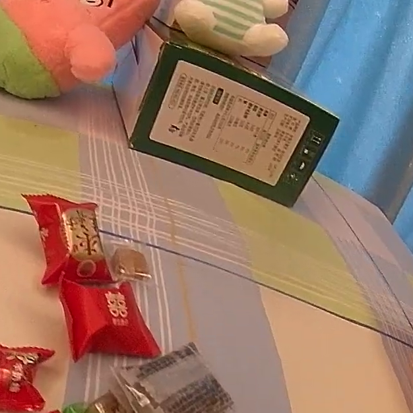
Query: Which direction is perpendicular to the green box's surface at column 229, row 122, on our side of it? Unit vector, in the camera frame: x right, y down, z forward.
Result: (0.20, 0.46, -0.87)
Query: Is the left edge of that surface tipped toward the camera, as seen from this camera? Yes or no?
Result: Yes
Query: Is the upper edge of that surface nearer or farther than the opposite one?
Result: Nearer
